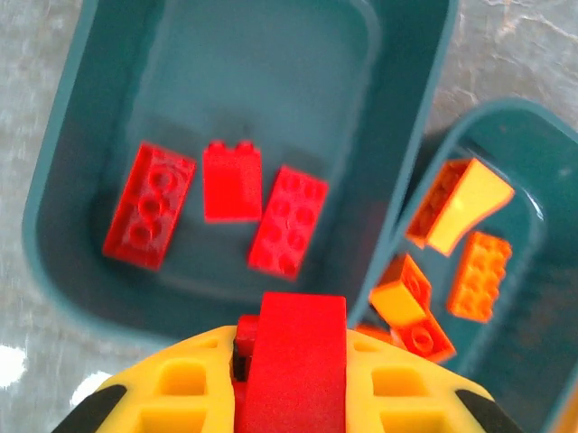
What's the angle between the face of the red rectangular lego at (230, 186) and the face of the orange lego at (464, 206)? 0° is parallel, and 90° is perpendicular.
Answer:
2°
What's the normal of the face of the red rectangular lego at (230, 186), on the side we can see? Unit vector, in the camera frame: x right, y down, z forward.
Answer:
(0.22, 0.05, -0.97)
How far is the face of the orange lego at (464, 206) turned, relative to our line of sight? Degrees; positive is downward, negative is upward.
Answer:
4
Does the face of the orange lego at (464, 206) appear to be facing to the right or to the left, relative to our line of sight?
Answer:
right
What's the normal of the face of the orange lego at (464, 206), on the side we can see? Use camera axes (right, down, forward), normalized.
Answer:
(0.21, 0.08, -0.97)
